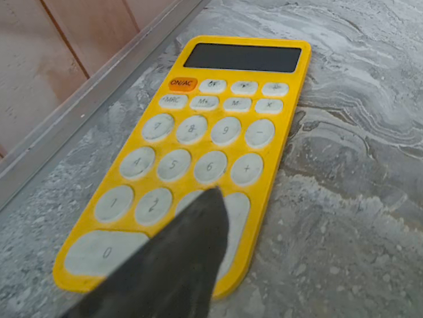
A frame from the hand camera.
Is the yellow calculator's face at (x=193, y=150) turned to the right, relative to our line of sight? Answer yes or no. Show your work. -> Normal (right, down, forward): [-0.32, -0.50, -0.81]
Result: no
